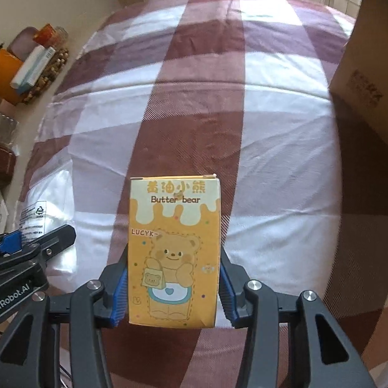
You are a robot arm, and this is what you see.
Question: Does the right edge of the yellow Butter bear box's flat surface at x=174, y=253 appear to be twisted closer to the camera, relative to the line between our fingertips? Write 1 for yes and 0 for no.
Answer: 1

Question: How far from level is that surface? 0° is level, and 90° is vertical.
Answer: 9°

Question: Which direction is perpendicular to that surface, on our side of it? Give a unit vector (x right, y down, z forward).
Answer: x=-0.04, y=-0.15, z=-0.99

